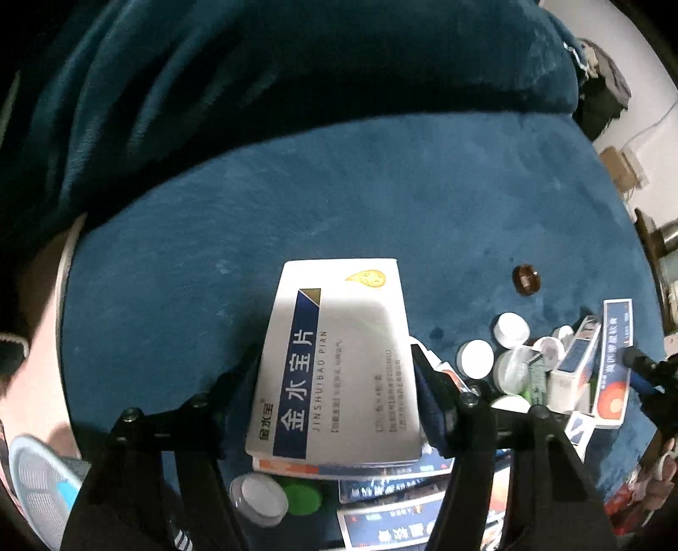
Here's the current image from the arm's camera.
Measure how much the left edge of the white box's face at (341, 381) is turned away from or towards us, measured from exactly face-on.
away from us by 3°
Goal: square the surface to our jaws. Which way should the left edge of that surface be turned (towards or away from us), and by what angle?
turn it towards us by 4°
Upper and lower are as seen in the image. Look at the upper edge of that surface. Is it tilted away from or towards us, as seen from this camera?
away from us
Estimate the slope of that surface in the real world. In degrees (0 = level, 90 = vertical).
29°
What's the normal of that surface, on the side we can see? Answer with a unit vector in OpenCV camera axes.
(-0.06, -0.74, -0.67)
